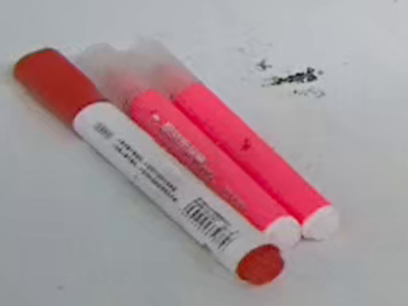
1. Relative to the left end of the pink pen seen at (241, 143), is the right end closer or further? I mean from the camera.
Closer.
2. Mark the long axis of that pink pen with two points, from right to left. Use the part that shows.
(335, 231) and (136, 45)
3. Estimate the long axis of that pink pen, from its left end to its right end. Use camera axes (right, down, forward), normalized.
[0.47, 0.55, -0.69]
